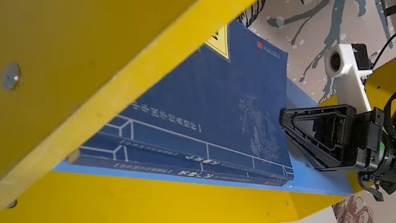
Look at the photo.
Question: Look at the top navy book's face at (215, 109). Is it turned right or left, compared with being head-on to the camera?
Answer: right

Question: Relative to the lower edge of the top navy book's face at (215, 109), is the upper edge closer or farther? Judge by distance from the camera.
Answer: farther

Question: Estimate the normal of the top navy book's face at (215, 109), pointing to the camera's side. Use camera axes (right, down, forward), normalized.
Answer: x=0.68, y=-0.39, z=-0.62

